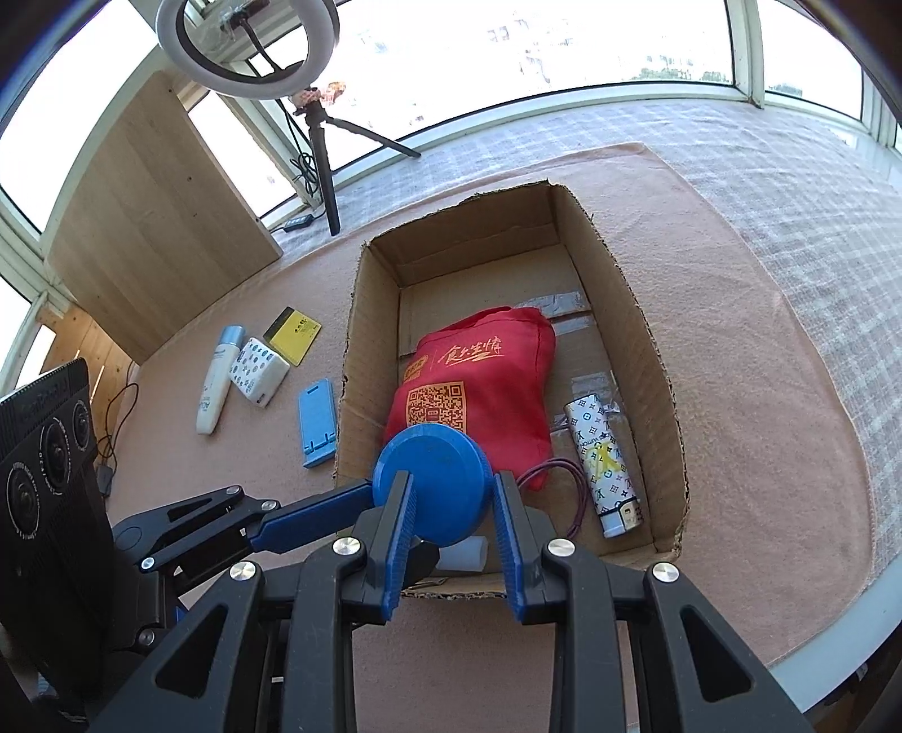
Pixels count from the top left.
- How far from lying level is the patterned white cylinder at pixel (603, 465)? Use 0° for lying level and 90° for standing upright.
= 2°
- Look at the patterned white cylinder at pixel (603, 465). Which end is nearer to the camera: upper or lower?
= lower
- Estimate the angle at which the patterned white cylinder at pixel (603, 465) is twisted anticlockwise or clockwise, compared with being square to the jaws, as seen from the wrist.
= 16° anticlockwise
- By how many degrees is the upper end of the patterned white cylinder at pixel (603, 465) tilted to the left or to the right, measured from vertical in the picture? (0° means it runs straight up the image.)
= 19° left
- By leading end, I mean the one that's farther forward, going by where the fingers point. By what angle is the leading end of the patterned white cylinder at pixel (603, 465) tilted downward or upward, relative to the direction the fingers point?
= 46° up
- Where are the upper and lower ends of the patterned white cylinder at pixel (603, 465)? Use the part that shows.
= (579, 397) and (625, 533)
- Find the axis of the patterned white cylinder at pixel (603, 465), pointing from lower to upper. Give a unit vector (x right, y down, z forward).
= x=-0.20, y=-0.82, z=0.54
